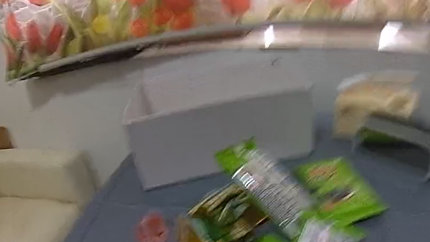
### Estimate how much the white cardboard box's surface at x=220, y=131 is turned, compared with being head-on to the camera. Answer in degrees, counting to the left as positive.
-8

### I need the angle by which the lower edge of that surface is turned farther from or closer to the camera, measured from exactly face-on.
27 degrees farther from the camera.

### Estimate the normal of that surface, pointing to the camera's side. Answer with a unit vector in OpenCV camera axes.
x=0.10, y=0.42, z=-0.90

